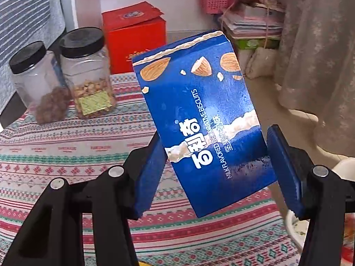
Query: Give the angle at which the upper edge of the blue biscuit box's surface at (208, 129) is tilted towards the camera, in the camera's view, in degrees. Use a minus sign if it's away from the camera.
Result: 7
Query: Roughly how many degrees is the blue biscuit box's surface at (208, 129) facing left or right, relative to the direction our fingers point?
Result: Right by 14 deg.
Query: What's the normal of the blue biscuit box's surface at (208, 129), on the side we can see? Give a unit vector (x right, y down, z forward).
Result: [0.05, 0.13, -0.99]
